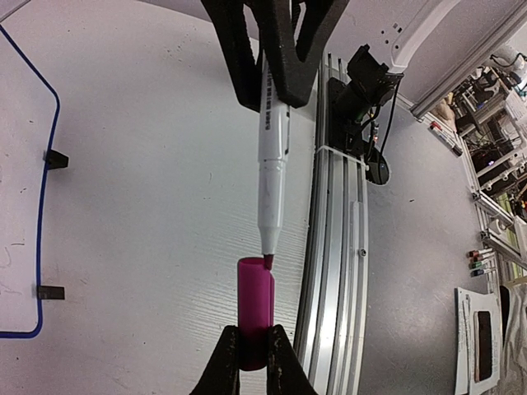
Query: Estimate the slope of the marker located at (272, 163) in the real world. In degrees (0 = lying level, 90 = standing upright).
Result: 23°
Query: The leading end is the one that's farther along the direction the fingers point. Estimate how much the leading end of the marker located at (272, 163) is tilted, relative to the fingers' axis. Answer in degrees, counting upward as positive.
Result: 61
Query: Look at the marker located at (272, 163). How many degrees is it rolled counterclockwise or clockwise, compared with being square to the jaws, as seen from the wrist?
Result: clockwise by 2°
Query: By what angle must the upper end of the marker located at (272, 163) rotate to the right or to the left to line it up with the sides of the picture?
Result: turn it to the left by 1°
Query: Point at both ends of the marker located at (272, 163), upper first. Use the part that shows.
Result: (273, 57) and (269, 269)
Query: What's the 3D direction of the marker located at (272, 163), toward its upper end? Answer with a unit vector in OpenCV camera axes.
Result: x=0.02, y=-1.00, z=0.05
